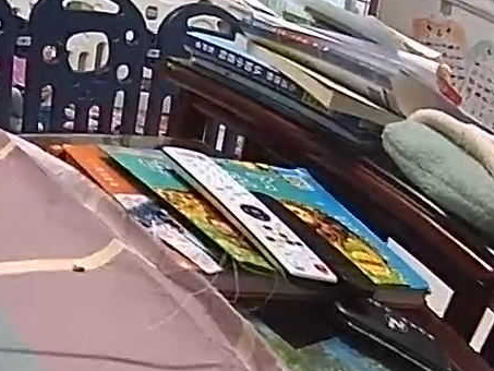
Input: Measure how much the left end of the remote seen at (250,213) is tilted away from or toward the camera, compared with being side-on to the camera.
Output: 46 degrees away
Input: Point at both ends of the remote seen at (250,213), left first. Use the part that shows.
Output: (167,142) and (327,291)
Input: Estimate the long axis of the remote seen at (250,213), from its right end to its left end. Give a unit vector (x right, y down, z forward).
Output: (-0.53, -0.44, 0.73)
